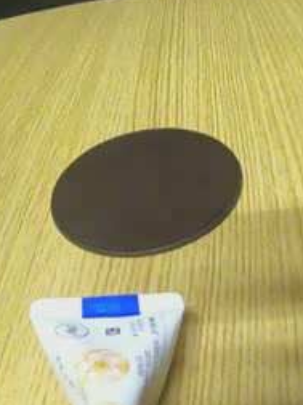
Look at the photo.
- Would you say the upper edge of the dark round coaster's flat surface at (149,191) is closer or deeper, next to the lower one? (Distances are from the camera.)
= deeper
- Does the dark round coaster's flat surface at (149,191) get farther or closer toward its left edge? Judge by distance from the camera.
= farther
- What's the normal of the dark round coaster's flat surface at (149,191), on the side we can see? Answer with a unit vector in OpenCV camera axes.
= (-0.18, -0.70, -0.69)
